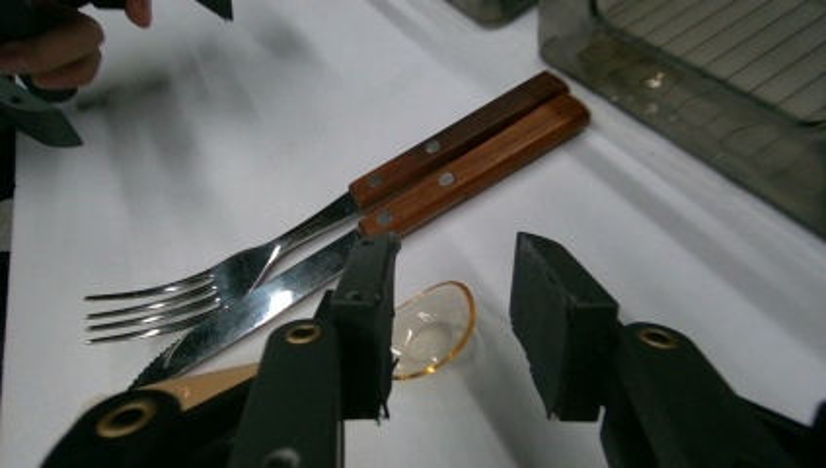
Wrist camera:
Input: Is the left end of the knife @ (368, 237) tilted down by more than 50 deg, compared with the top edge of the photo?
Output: No
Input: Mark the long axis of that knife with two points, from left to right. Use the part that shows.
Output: (130, 385) and (582, 103)
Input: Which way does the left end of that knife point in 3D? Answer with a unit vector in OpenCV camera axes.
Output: x=-0.85, y=0.53, z=-0.04
